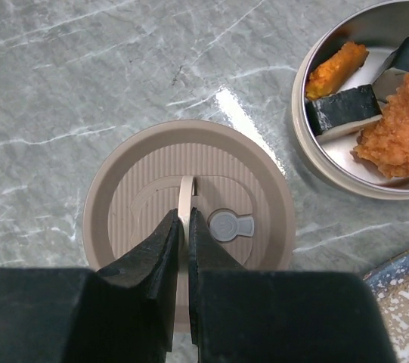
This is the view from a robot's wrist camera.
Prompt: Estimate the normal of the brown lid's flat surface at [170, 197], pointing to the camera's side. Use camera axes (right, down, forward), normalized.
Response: (-0.03, -0.06, -1.00)

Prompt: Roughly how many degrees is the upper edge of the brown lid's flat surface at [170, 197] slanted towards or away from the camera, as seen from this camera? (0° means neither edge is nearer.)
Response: 0 deg

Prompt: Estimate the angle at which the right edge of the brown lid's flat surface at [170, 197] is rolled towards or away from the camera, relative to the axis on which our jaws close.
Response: 3 deg towards

